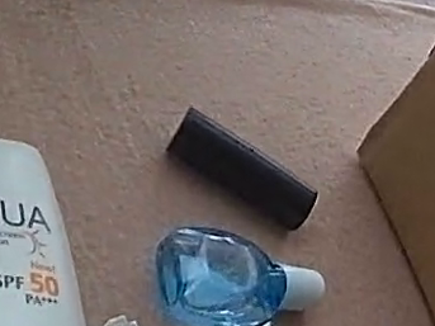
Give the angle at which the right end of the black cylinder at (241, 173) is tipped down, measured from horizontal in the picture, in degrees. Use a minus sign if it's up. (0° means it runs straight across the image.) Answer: 34
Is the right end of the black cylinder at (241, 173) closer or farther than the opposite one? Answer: farther
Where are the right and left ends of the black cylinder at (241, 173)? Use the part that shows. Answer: (307, 219) and (174, 129)
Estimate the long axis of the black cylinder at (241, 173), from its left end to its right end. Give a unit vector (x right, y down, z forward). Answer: (0.83, 0.53, 0.14)
